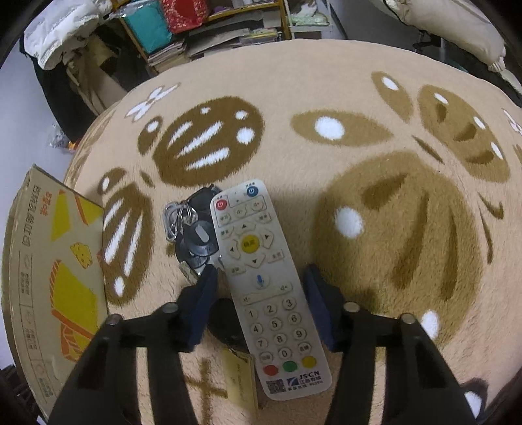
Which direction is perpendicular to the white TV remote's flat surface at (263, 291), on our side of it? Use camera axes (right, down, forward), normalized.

(-0.25, -0.34, -0.91)

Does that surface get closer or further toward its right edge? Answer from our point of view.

closer

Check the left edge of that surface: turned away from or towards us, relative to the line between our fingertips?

away

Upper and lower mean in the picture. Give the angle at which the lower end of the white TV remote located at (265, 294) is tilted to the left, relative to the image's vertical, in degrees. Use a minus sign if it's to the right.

-16

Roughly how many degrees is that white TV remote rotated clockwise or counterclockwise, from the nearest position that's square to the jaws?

20° CCW

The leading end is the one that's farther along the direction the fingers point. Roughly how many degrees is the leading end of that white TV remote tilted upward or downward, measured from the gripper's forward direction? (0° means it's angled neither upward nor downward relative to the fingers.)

52° up

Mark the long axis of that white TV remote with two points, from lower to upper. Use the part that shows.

(298, 399) and (236, 184)

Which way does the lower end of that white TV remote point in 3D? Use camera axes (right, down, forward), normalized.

(0.27, 0.88, -0.40)

